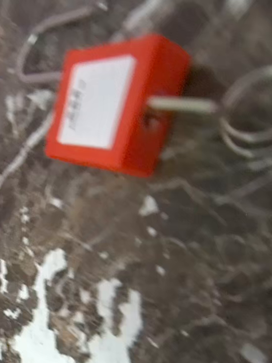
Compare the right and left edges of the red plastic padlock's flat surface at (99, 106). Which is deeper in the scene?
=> Left
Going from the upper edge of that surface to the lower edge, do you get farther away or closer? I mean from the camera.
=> Closer
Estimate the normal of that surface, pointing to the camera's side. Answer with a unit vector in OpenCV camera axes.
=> (-0.61, -0.19, -0.77)
